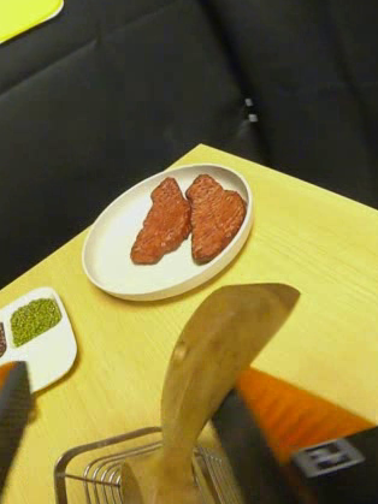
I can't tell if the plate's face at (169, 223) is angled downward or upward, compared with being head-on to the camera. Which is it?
Up
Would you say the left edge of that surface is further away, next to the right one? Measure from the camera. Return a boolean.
True
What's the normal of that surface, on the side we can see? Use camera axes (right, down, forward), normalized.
x=-0.48, y=-0.59, z=-0.65
